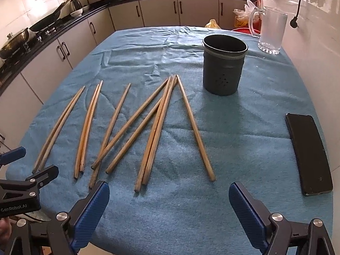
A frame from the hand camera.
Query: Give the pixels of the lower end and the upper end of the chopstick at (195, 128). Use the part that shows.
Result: (211, 181) and (176, 75)
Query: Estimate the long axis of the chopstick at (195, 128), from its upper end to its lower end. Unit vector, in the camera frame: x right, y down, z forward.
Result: [0.17, 0.78, -0.60]
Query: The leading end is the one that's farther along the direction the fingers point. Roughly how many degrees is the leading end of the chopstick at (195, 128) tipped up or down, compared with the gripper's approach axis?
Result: up by 41°
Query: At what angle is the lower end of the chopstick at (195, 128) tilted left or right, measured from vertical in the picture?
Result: right by 18°
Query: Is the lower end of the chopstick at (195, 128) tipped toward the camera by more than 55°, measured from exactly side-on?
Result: nope
